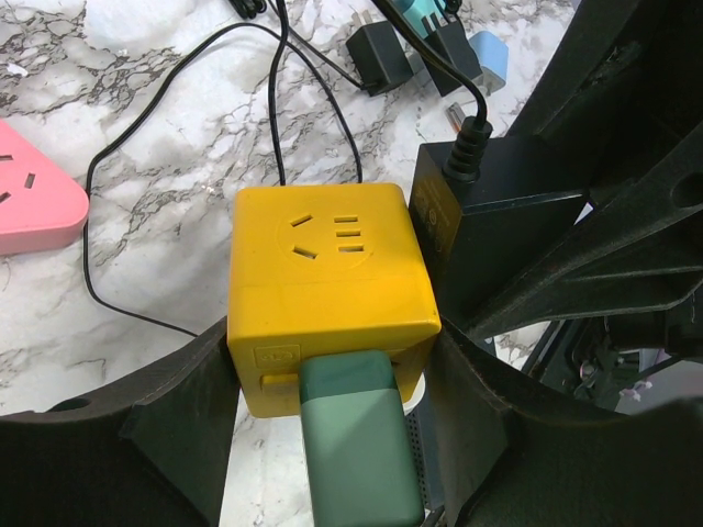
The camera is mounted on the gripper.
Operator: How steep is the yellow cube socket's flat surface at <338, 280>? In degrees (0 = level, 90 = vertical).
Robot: 41°
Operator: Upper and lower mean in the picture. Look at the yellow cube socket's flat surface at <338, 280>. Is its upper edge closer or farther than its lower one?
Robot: farther
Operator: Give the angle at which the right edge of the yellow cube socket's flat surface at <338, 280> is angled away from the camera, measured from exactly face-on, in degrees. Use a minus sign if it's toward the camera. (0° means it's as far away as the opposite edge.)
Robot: 3
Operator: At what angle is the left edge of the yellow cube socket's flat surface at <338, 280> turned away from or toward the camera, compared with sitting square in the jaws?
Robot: 4° toward
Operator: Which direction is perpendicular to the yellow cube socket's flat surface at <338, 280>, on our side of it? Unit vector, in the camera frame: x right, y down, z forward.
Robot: x=0.07, y=-0.64, z=-0.76
